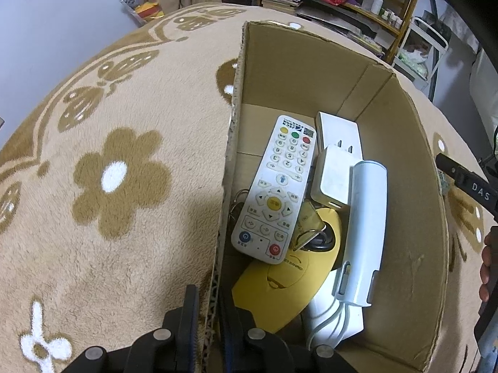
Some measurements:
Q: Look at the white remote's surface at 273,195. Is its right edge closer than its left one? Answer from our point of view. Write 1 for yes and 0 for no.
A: 0
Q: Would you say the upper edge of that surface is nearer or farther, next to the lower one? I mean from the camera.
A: Farther.
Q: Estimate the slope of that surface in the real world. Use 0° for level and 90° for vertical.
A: 5 deg.
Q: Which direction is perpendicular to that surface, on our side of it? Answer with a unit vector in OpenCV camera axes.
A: [0.18, -0.46, -0.87]
